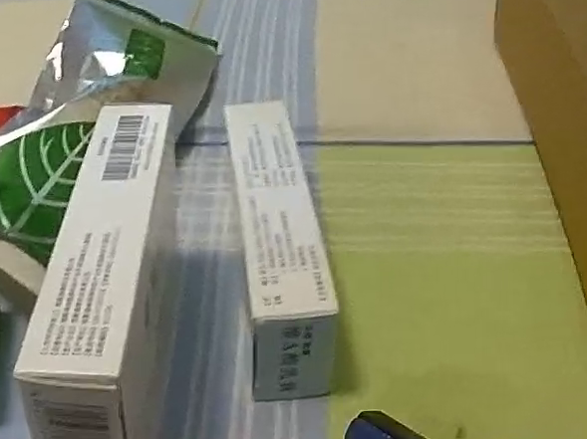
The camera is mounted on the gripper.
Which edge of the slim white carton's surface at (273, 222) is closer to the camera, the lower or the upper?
the lower edge

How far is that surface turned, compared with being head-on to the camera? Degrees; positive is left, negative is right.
1

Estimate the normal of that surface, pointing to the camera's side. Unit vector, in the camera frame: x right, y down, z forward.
[0.00, -0.78, -0.62]

